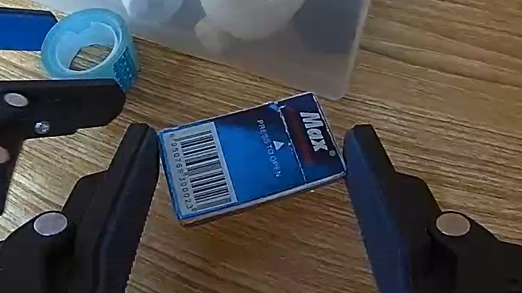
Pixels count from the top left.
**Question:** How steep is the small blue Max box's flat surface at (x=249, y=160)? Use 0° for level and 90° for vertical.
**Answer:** 7 degrees

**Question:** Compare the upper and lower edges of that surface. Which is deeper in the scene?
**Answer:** upper

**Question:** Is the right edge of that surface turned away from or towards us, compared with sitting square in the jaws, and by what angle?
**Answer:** away by 1 degree

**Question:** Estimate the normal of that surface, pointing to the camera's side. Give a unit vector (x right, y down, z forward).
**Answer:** [0.05, -0.37, -0.93]

